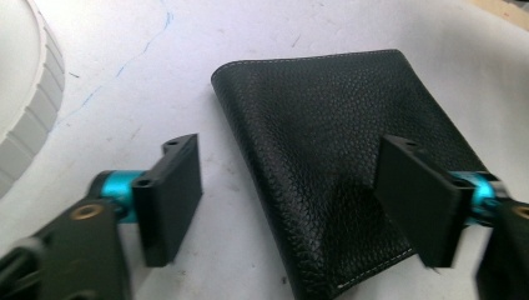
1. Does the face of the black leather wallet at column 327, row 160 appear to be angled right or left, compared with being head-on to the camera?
right
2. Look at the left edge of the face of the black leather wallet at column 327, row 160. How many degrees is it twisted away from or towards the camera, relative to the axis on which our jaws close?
13 deg towards
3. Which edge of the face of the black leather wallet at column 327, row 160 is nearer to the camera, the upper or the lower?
lower
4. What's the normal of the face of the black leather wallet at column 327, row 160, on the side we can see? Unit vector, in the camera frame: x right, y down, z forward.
[0.23, -0.49, -0.84]
